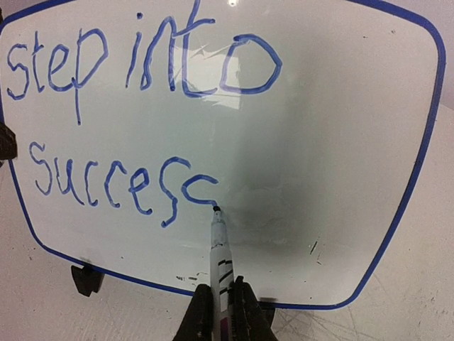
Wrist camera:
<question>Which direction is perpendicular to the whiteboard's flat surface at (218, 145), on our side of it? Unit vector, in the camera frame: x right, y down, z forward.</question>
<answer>(-0.12, 0.41, -0.91)</answer>
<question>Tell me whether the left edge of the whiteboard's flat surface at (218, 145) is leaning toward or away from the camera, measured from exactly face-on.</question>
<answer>away</answer>
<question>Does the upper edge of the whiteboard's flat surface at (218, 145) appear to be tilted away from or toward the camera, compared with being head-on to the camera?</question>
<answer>toward</answer>
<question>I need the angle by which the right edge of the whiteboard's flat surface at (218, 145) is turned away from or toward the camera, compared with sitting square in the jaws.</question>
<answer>toward by 8 degrees</answer>
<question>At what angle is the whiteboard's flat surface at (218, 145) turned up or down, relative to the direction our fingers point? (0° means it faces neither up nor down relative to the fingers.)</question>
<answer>up by 2 degrees</answer>
